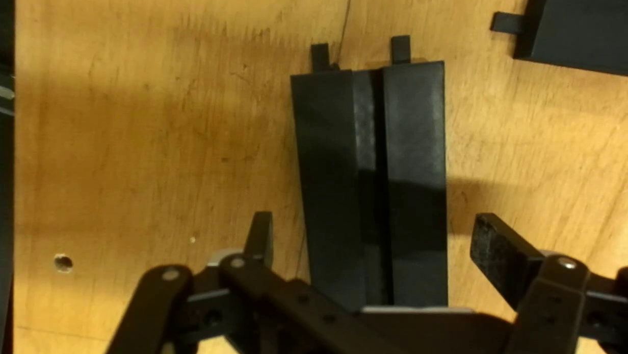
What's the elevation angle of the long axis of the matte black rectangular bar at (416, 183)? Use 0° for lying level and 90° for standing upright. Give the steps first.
Ends: upper (413, 62); lower (420, 306)
Axis, lower to upper (right, down, forward): [-0.09, -0.97, -0.22]
Up: [0.02, 0.23, -0.97]
Result: 1 degree
